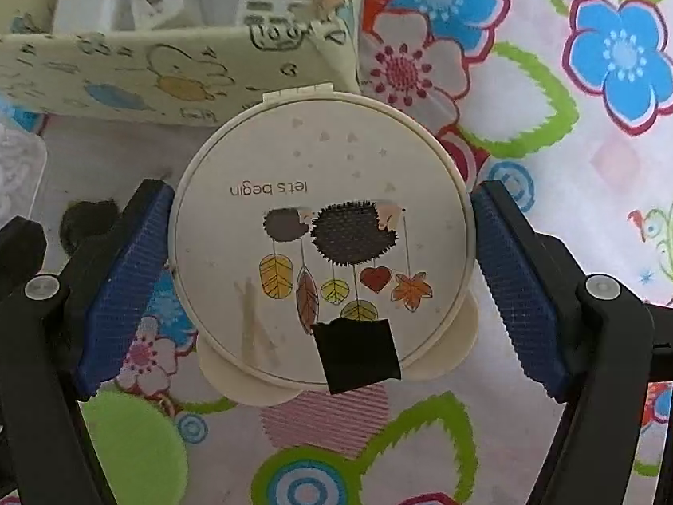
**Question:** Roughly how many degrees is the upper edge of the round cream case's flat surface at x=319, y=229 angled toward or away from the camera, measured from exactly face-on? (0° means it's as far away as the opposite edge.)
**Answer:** 2° toward

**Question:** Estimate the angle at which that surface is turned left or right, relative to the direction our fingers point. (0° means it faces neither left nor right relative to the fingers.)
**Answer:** 1° left

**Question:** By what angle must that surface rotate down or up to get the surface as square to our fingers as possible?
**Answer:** turn it 33° down

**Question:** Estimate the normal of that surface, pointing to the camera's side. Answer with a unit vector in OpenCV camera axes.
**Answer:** [0.02, 0.08, -1.00]

